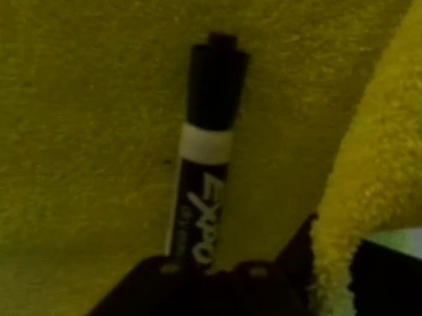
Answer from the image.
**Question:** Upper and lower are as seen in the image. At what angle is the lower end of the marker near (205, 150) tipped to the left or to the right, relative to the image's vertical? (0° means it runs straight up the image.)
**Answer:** left by 9°

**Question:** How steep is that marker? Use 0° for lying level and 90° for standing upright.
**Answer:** 7°

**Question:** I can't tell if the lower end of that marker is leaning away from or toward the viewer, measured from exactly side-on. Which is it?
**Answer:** away

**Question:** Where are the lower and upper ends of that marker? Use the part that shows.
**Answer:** (187, 266) and (223, 34)

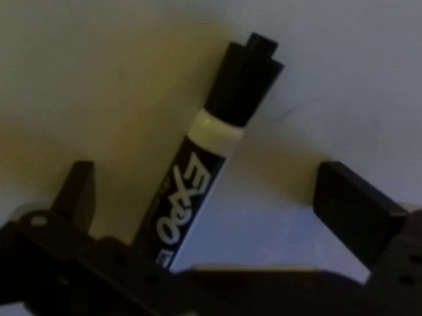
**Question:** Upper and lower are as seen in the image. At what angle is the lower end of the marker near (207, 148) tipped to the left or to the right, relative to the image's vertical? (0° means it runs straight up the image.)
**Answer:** left by 28°

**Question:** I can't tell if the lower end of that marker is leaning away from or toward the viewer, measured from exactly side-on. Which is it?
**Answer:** away

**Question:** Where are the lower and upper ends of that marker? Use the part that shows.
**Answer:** (148, 258) and (266, 37)

